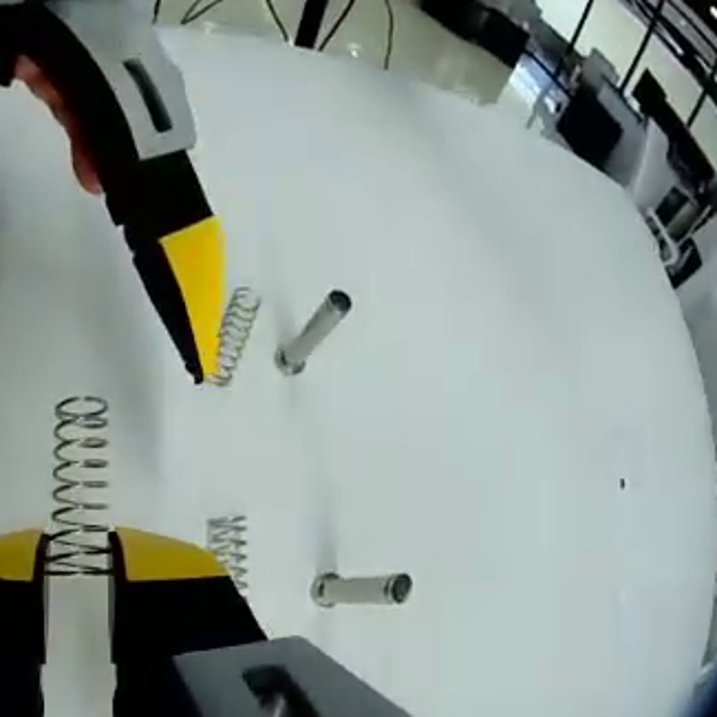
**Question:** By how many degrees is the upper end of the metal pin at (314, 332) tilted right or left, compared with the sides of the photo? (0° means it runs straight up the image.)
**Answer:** 40 degrees right

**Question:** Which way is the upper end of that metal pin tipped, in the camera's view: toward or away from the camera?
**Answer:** Toward

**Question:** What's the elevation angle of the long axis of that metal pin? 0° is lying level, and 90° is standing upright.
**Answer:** 90 degrees

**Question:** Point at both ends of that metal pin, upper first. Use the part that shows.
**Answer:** (346, 293) and (281, 370)

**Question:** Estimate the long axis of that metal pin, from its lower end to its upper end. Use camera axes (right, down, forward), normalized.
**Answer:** x=0.50, y=-0.43, z=-0.75

